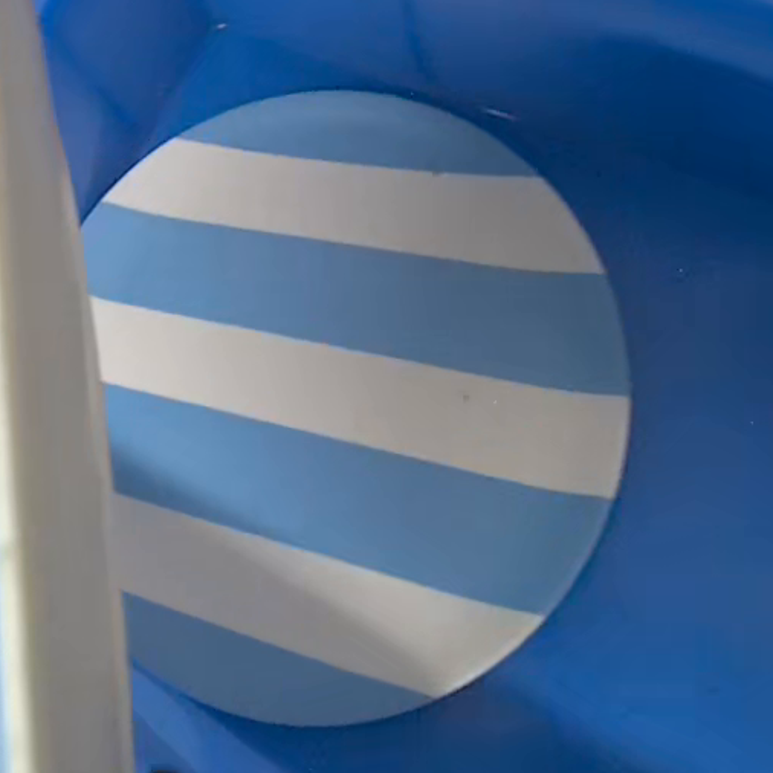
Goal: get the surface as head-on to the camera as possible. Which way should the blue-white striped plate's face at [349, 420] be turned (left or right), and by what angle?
Turn it right by 11°

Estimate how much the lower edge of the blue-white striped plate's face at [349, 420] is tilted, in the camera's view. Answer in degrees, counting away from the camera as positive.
-15

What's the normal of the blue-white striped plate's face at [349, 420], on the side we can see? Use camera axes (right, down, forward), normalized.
x=-0.16, y=-0.28, z=-0.95

